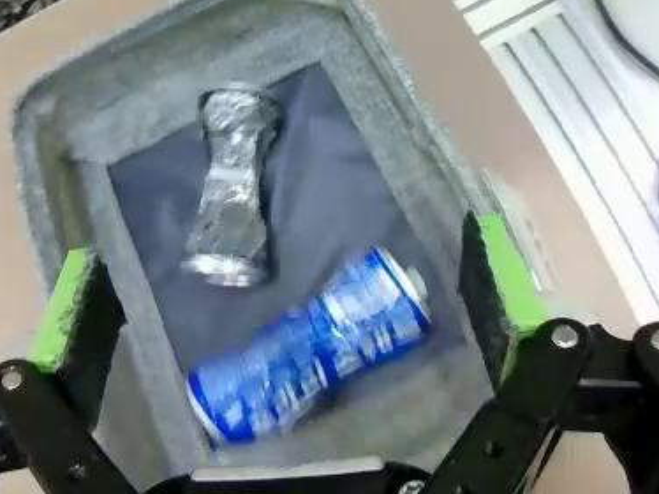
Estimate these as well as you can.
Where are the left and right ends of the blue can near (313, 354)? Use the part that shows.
(201, 423) and (420, 279)
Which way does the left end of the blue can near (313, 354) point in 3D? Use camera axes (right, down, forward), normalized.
[-0.82, 0.57, -0.02]
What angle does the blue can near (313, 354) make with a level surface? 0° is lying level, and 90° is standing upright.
1 deg
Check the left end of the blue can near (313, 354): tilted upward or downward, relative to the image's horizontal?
down
